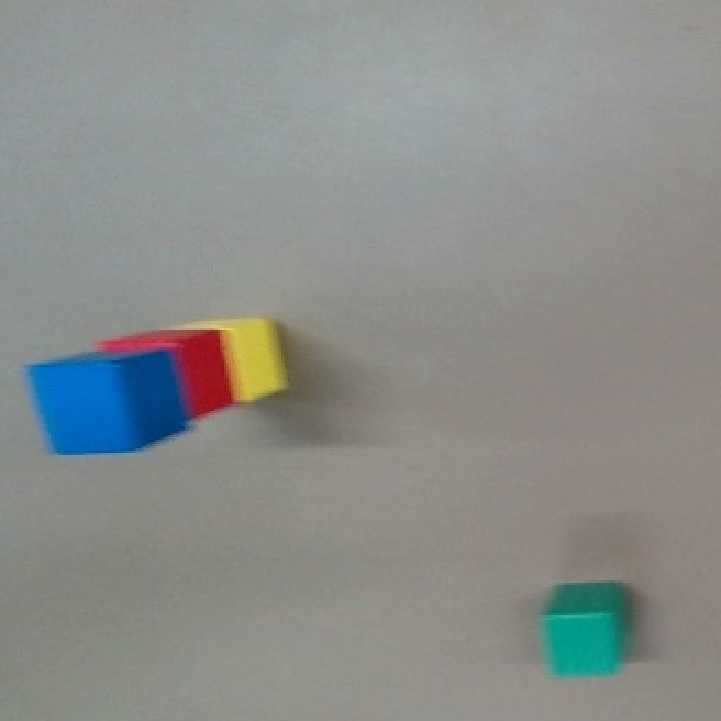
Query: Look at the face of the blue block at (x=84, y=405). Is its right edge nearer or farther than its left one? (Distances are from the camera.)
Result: Nearer.
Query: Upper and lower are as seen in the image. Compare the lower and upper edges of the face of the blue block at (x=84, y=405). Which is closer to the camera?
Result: The upper edge.
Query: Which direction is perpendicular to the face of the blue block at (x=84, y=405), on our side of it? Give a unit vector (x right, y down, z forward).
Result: (-0.41, 0.17, -0.89)
